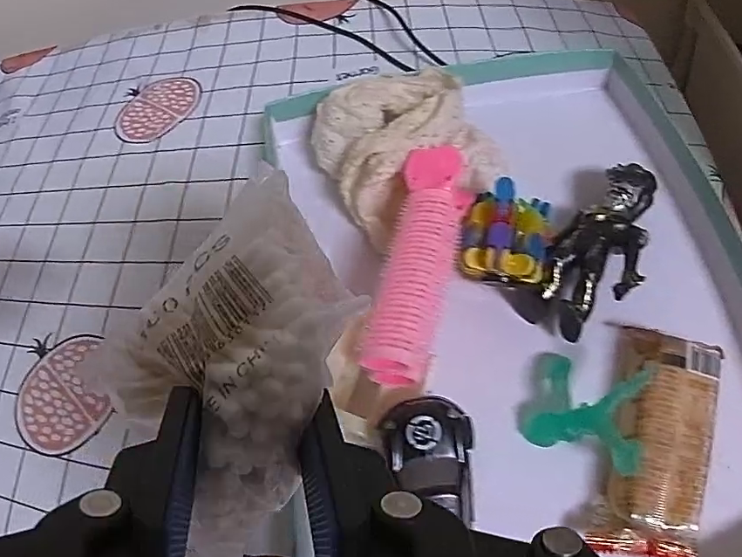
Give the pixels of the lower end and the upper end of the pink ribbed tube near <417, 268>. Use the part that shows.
<381, 392> and <447, 143>
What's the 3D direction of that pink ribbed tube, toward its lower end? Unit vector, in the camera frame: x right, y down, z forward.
[-0.27, 0.80, -0.53]
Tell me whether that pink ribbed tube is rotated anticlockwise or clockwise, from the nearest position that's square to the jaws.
clockwise
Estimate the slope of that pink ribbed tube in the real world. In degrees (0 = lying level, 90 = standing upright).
4 deg
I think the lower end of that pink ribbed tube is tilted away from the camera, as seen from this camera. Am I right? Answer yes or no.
no
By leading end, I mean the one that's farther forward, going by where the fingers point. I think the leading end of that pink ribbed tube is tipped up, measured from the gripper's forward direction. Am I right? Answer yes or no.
yes
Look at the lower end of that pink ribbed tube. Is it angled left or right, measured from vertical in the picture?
left
